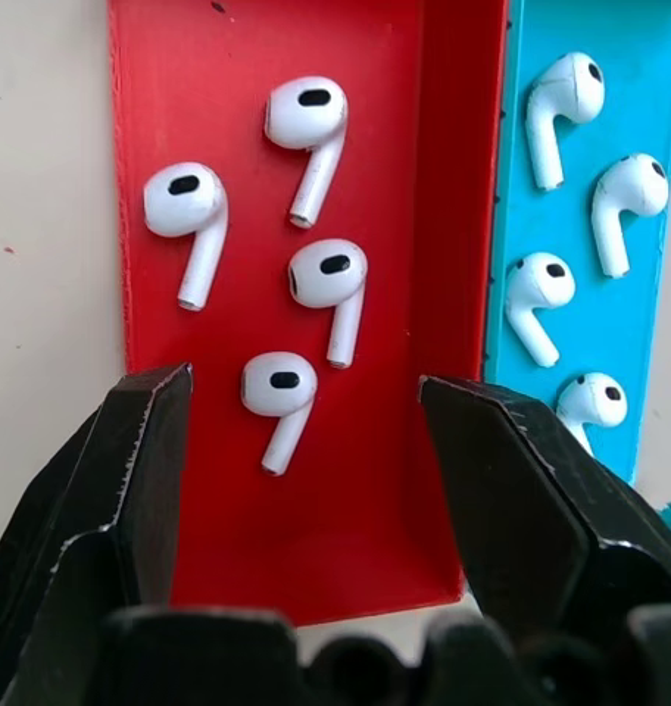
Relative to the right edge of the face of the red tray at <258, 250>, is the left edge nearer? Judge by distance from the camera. Yes.
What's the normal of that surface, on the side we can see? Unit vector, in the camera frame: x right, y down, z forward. (0.30, 0.18, -0.94)
